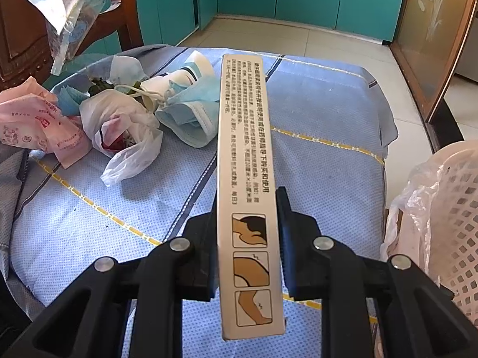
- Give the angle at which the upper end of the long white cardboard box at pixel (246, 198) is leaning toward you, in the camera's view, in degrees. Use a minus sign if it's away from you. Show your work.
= Ends: upper (241, 53); lower (252, 339)
Axis, lower to upper (right, down, forward): x=-0.02, y=-0.94, z=0.35
Result: -23
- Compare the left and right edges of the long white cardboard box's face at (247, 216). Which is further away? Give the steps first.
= Normal (right, down, forward): x=0.13, y=-0.34, z=-0.93
Result: the right edge
